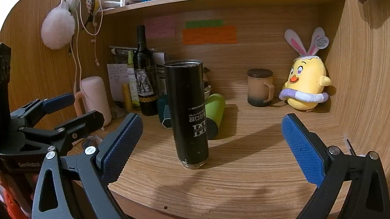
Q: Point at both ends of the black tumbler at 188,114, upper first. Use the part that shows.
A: 183,60 and 195,169
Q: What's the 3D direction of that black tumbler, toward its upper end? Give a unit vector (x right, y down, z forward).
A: x=-0.08, y=-0.90, z=-0.42
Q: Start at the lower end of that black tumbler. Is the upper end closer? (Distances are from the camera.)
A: yes
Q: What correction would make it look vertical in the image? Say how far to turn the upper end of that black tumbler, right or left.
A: turn it right by 6°
